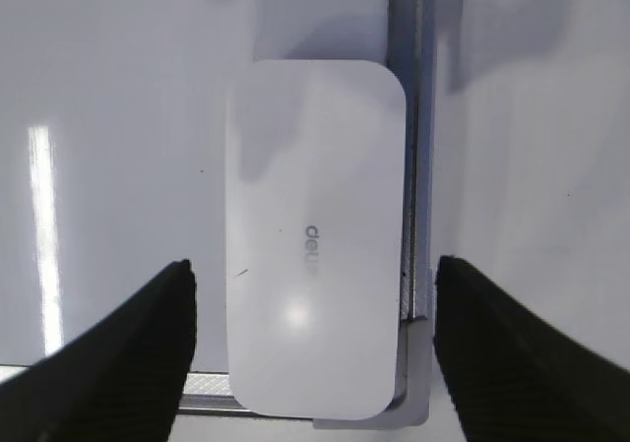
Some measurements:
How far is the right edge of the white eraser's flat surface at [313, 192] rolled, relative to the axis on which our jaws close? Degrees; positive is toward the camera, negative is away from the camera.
2
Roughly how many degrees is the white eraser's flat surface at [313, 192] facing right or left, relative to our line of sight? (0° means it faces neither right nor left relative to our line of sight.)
left by 1 degree
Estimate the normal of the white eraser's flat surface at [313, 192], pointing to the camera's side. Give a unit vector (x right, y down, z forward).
x=-0.01, y=0.11, z=-0.99
